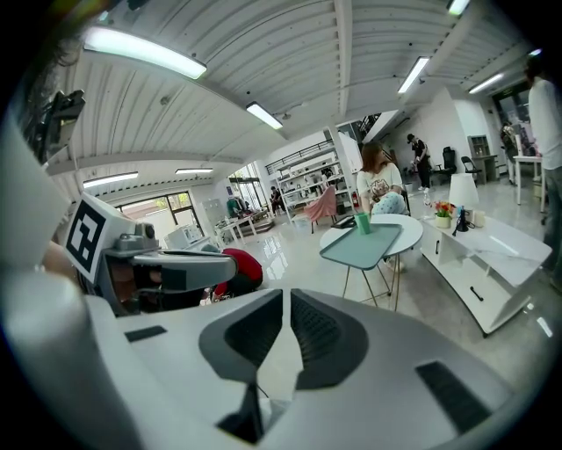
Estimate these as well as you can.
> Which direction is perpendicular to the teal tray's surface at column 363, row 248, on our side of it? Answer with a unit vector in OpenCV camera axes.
[-0.32, -0.93, -0.16]
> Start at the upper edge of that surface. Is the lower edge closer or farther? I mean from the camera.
closer
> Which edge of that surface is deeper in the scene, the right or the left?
left
